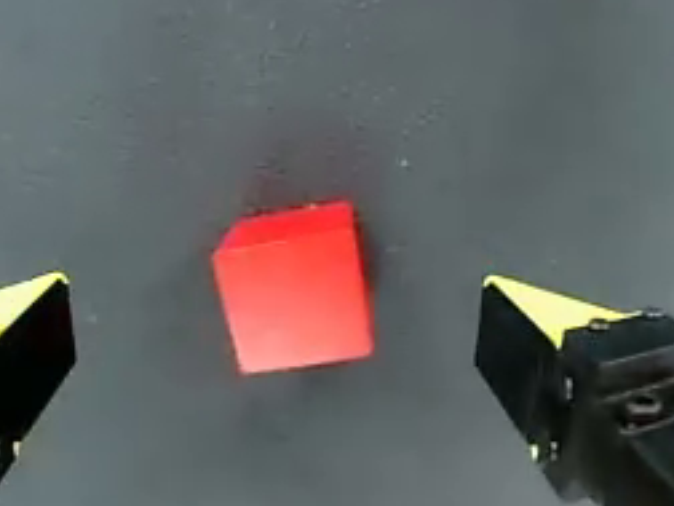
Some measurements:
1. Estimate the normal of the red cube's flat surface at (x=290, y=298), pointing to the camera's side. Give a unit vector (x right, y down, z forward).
x=-0.01, y=0.29, z=-0.96
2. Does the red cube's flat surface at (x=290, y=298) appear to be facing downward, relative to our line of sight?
Yep.
